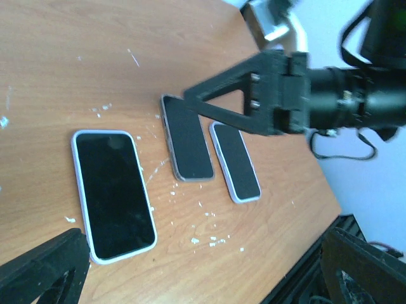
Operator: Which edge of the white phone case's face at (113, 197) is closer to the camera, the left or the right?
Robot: Left.
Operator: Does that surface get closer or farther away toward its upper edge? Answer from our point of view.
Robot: Farther away.
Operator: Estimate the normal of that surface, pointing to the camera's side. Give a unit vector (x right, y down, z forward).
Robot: [0.62, -0.39, -0.68]
